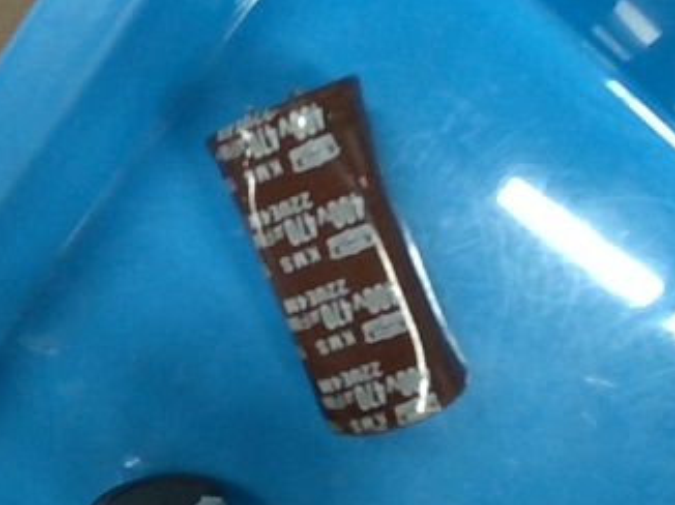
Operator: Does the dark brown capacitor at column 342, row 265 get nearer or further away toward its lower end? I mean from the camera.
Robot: further away
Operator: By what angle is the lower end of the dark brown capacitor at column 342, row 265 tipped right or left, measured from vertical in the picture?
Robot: right by 20 degrees
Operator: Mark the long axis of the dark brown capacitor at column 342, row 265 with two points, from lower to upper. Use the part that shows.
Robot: column 401, row 426 and column 282, row 101
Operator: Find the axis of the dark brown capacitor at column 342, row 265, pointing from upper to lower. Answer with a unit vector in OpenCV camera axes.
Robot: x=0.34, y=0.92, z=0.19
